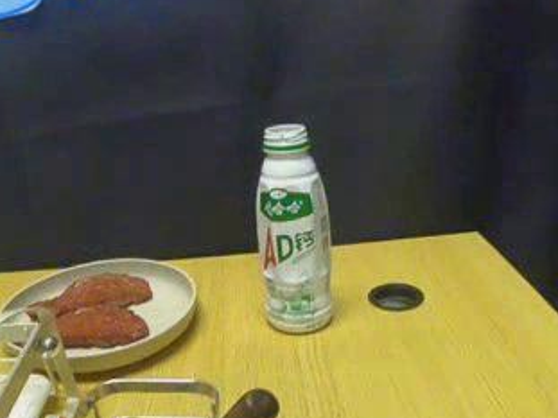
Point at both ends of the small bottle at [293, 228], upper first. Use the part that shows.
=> [281, 124] and [303, 332]
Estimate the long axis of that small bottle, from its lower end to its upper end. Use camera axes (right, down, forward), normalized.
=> [-0.10, -0.97, -0.22]
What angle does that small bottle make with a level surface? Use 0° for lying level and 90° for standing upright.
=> 85 degrees
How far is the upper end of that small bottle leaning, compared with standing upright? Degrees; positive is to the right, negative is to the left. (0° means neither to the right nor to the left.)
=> -1
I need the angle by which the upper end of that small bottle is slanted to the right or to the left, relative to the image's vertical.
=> to the left by 6 degrees
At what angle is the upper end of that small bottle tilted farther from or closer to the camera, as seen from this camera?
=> closer to the camera by 16 degrees
